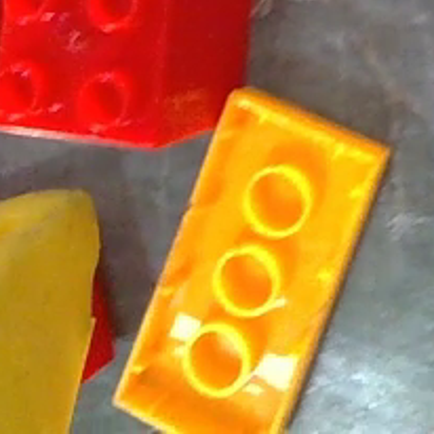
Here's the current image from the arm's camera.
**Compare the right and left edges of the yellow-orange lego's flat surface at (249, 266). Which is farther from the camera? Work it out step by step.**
Normal (right, down, forward): (-0.45, 0.19, -0.87)
Result: the left edge

